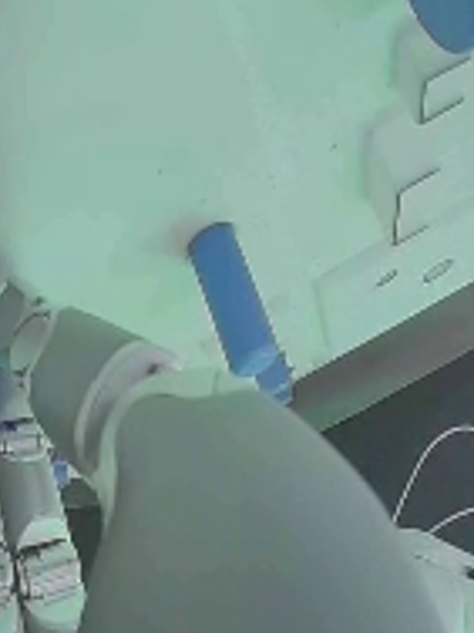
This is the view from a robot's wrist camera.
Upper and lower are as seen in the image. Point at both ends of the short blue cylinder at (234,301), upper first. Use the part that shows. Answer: (206,230) and (261,372)
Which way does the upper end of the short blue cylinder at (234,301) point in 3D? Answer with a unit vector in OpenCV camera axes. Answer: (-0.38, -0.81, 0.44)
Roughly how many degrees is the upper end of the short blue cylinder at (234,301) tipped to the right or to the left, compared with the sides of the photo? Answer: Left by 21°.
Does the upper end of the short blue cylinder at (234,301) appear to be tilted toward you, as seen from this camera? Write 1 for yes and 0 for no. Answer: 0
